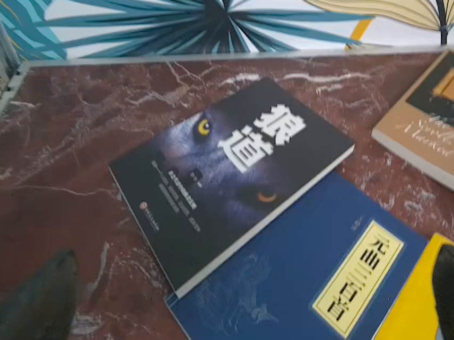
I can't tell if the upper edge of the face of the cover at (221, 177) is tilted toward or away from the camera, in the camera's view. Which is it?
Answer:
away from the camera
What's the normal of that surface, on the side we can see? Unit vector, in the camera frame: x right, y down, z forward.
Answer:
[-0.09, -0.62, -0.78]
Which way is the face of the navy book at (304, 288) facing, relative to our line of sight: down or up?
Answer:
up
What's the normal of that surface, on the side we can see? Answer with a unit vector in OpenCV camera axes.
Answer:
[-0.06, -0.60, -0.80]
